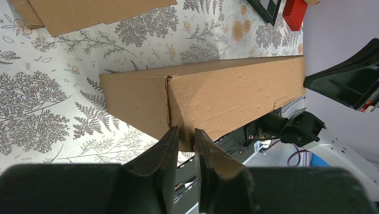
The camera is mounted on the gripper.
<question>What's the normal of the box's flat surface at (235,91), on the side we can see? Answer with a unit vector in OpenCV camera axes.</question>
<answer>(0.65, 0.09, -0.76)</answer>
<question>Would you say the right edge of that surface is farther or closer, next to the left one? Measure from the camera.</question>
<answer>farther</answer>
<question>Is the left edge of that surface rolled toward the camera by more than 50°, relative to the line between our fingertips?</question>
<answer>nope</answer>
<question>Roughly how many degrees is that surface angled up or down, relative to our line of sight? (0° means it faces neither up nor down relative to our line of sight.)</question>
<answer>down by 4°</answer>
